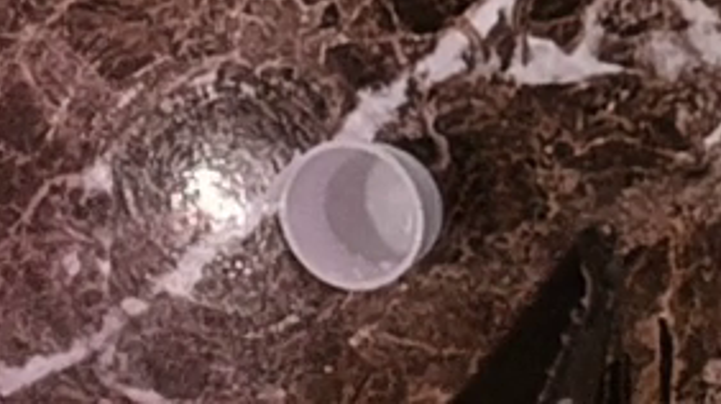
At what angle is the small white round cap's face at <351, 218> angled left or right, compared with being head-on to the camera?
10° left.
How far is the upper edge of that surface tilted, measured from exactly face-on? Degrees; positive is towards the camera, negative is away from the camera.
5
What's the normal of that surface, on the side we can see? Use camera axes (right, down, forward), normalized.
x=-0.17, y=0.06, z=-0.98
